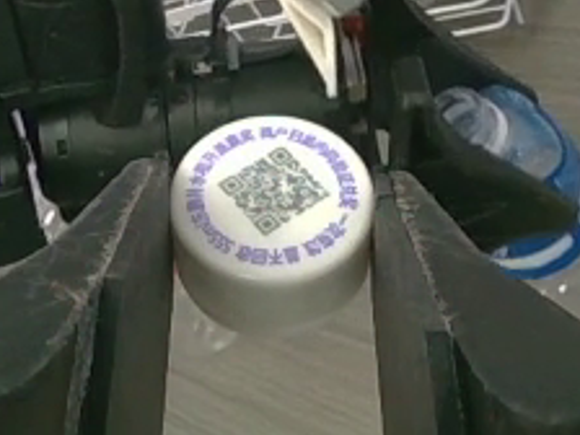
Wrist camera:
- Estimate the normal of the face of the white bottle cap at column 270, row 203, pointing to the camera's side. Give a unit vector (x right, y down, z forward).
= (0.03, -0.56, -0.83)
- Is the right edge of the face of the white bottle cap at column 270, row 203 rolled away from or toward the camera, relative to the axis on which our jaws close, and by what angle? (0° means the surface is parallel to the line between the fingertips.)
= 2 deg away
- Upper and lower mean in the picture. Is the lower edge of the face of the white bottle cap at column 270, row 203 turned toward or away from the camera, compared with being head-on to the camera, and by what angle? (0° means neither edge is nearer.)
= 35 deg toward
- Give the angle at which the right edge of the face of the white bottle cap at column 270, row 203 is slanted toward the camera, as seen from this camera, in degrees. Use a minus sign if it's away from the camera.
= -1
